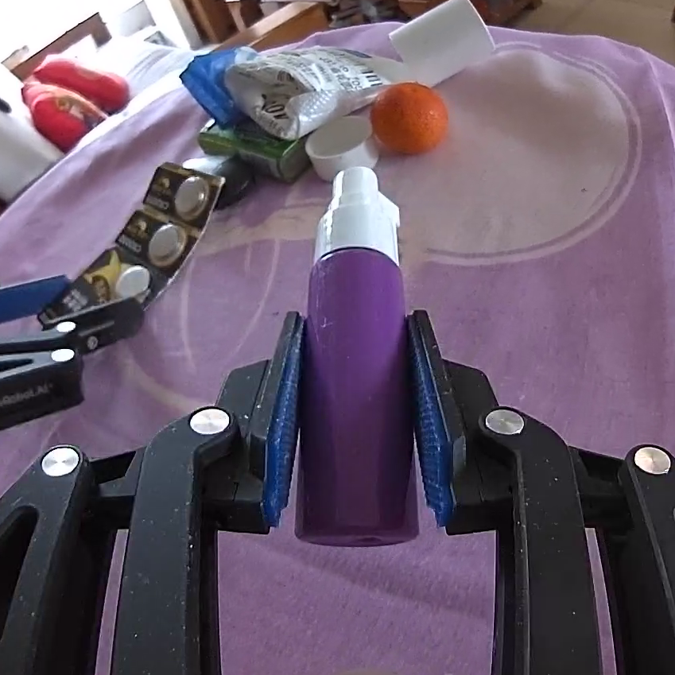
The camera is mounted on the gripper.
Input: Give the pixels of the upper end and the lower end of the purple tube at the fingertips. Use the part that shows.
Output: (361, 169) and (351, 546)
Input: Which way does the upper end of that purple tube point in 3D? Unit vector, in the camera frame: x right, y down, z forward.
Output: (0.04, -0.88, 0.47)
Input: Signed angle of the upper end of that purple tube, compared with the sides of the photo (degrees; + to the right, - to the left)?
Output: 1
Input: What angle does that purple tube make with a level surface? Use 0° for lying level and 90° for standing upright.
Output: 4 degrees
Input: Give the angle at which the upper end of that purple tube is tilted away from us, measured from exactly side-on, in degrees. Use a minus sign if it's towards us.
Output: 30
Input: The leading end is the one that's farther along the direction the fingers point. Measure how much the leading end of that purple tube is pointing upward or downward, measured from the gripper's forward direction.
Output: Up by 32 degrees
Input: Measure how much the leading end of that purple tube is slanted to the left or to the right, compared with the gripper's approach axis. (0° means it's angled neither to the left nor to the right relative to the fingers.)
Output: Right by 2 degrees
